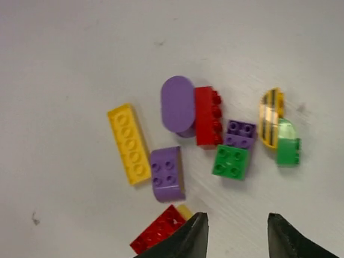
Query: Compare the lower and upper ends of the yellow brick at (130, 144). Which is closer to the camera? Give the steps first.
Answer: Ends: upper (118, 105); lower (142, 182)
Axis, lower to upper (right, down, forward): (-0.29, -0.90, 0.33)
Result: lower
